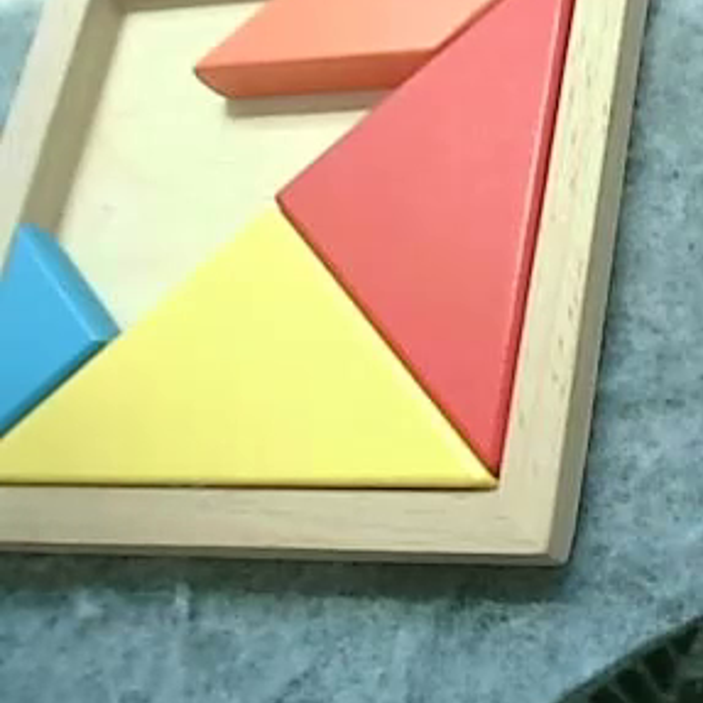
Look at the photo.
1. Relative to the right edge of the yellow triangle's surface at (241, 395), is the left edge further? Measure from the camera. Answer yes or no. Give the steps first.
Normal (right, down, forward): (-0.54, -0.36, -0.76)
Result: yes
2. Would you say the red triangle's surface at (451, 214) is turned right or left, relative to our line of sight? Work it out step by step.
Normal (right, down, forward): (-0.53, -0.36, -0.76)
Result: left
